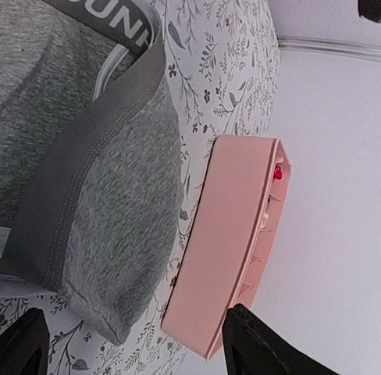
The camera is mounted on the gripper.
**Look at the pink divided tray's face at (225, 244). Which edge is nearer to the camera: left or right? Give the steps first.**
Normal (right, down, forward): (-0.50, -0.15, -0.85)
Result: The right edge.

